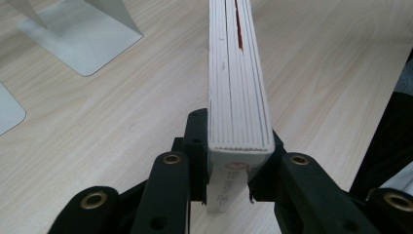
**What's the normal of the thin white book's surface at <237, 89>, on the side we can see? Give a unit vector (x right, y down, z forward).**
(0.05, -0.53, -0.85)

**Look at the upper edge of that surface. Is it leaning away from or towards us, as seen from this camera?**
away from us

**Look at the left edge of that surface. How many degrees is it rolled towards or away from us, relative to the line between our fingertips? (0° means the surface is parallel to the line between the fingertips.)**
towards us by 3°

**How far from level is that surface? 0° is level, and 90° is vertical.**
2°

